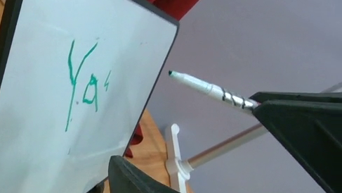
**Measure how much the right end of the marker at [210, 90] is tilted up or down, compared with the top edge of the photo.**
down by 23 degrees

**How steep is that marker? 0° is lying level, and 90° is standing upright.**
28 degrees

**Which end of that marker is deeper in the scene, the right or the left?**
the right end

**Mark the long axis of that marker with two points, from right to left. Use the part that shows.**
[256, 109] and [168, 72]

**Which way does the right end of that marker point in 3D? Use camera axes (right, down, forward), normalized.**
x=0.88, y=0.41, z=0.23

